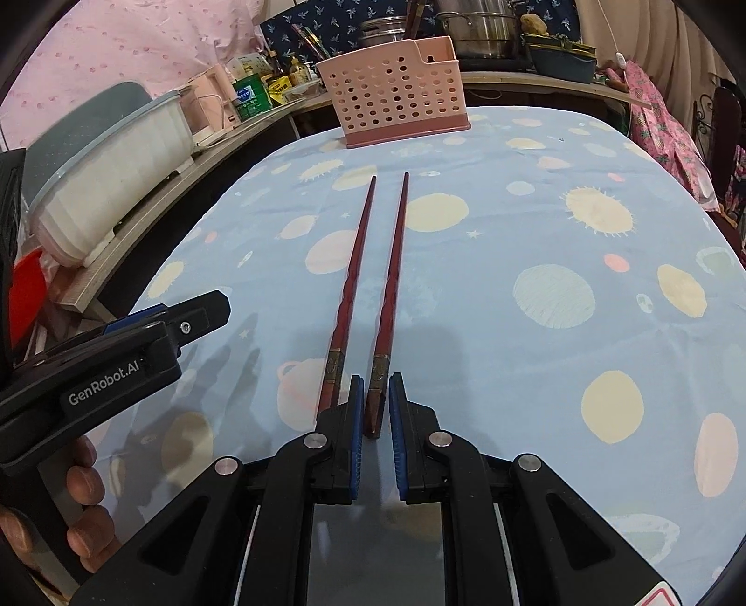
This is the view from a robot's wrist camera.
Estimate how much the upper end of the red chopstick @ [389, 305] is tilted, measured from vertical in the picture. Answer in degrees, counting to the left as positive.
-8
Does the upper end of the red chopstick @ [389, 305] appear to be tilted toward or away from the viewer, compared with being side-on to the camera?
Away
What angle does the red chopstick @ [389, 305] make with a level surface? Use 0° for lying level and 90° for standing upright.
1°
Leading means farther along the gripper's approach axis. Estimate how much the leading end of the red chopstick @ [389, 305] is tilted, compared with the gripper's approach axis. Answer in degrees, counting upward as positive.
38
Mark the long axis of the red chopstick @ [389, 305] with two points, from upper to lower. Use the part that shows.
[406, 172] and [369, 438]
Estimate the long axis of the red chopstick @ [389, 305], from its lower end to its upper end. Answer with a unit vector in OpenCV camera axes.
(0.14, -0.76, 0.63)
